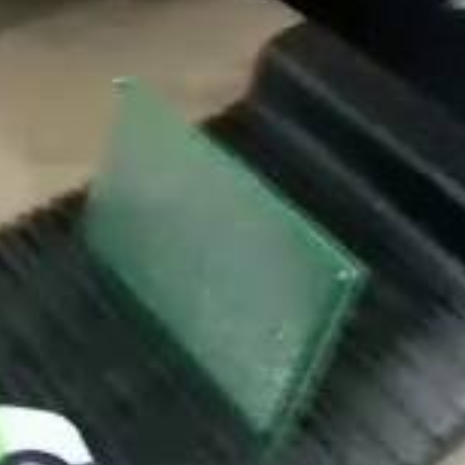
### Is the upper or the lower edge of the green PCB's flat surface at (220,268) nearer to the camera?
Upper.

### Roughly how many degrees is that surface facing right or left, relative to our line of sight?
Left by 48°.

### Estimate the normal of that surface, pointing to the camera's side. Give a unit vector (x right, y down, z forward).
(-0.70, 0.26, -0.66)

